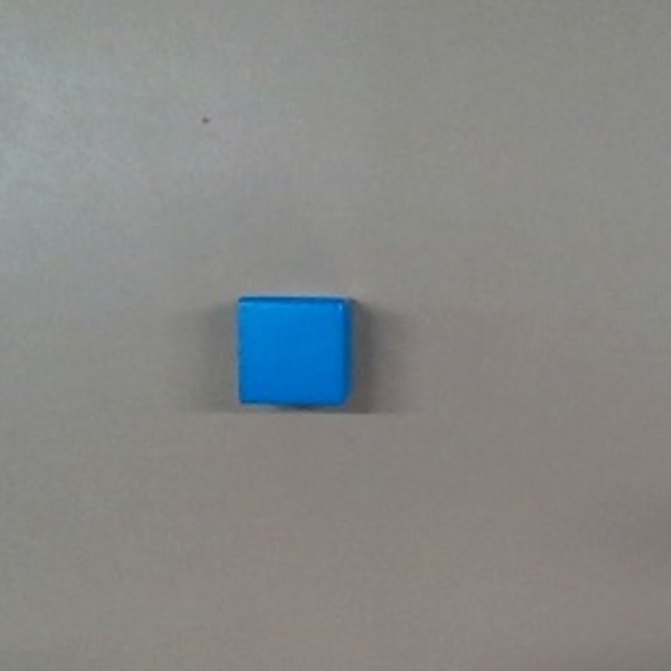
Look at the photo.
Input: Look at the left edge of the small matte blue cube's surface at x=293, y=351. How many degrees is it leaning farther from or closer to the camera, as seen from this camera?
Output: Farther from the camera by 4°.
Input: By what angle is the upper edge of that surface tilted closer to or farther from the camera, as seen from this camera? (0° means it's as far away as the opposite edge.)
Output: Closer to the camera by 4°.
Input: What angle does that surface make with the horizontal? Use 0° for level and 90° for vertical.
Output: 4°.
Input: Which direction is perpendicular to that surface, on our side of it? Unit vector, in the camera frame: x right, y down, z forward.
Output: x=-0.03, y=0.06, z=-1.00
